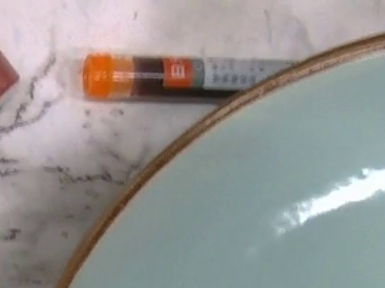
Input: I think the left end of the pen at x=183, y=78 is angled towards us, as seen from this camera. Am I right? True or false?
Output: True.
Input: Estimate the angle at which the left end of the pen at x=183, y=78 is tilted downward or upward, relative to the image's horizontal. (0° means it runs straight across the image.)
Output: 2 deg downward.
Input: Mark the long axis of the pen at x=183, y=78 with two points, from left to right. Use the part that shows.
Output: x=81, y=81 and x=291, y=75
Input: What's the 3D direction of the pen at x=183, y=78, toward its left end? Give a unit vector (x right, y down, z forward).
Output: x=-0.92, y=0.02, z=-0.39
